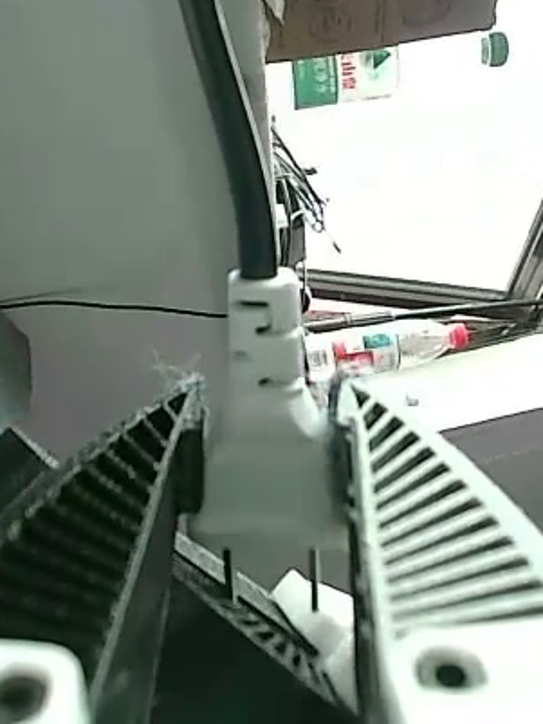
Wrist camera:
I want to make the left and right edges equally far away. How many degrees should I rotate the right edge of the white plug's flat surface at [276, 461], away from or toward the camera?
Turn it 6° away from the camera.
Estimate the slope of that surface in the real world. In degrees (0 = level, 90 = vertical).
82°.
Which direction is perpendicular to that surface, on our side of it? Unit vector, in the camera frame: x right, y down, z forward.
(-0.12, -0.02, -0.99)
